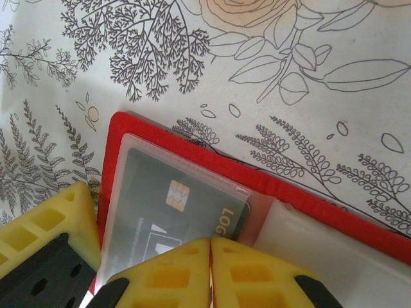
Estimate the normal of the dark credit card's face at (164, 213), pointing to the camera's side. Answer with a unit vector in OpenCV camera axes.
(-0.45, 0.19, -0.87)
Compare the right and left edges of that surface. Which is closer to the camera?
Right
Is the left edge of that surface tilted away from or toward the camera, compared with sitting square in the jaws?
Away
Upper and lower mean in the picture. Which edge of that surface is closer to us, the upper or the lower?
Upper
